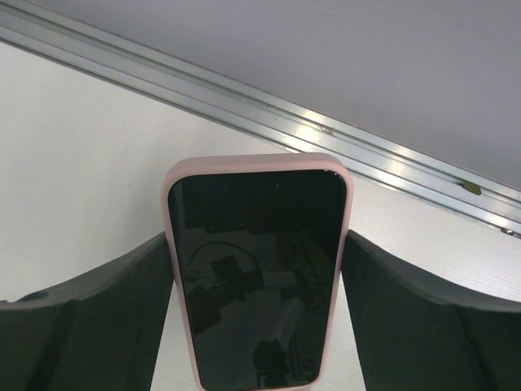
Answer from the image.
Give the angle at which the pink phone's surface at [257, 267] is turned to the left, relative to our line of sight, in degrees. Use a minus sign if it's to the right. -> -6
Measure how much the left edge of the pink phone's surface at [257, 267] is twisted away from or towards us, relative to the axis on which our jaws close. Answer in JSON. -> {"direction": "towards", "degrees": 5}
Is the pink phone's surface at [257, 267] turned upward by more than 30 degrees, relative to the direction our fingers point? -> No
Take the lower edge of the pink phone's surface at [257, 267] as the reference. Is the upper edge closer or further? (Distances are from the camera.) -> Closer
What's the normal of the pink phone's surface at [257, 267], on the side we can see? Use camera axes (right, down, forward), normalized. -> x=0.08, y=0.47, z=-0.88
